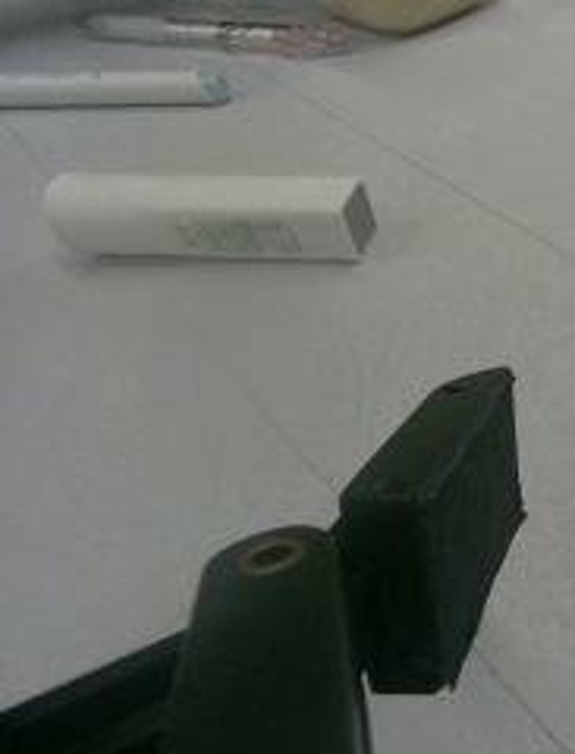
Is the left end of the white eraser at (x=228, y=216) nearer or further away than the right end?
further away

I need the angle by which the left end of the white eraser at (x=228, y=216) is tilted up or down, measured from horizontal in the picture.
2 deg up

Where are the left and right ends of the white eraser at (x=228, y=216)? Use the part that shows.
(x=44, y=211) and (x=375, y=220)

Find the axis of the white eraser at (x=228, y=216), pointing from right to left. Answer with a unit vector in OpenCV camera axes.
(-0.88, -0.03, 0.48)

